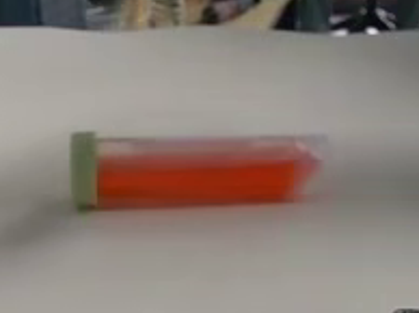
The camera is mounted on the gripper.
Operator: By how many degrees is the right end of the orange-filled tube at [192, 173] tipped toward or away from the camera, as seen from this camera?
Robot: 7° away from the camera
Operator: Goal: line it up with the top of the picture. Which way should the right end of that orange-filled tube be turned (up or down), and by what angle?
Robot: turn it 1° down
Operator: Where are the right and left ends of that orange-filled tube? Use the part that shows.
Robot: [318, 170] and [72, 176]
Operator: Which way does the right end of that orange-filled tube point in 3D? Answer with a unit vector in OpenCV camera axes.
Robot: x=0.99, y=-0.01, z=0.15
